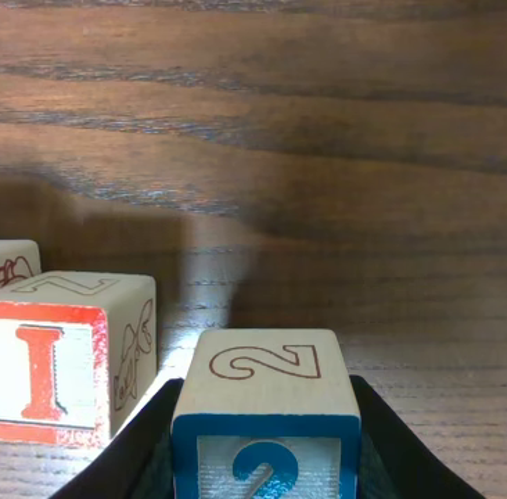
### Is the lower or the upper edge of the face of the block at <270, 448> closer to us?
Upper

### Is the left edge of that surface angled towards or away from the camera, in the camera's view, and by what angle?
0°

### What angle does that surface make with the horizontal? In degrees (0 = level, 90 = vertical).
4°

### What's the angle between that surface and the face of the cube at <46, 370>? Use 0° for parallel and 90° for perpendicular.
3°

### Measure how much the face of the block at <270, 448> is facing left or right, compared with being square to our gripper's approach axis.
1° left

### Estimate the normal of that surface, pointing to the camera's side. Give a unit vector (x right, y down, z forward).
(-0.04, 0.15, -0.99)

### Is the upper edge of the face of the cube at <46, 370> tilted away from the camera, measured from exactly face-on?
No

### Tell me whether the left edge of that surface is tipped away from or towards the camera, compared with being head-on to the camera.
Away

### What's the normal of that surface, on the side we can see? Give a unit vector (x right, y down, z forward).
(-0.09, 0.14, -0.99)

